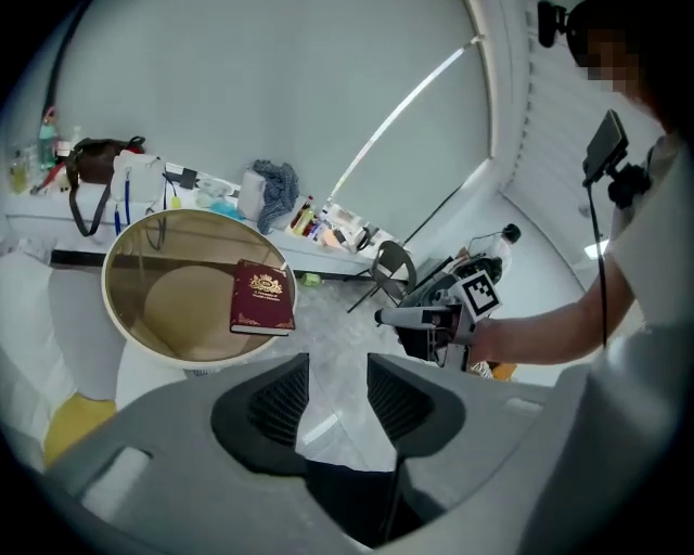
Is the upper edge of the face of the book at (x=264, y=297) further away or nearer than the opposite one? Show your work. Normal (right, down, forward): x=0.62, y=-0.65, z=-0.45
Result: Further away.
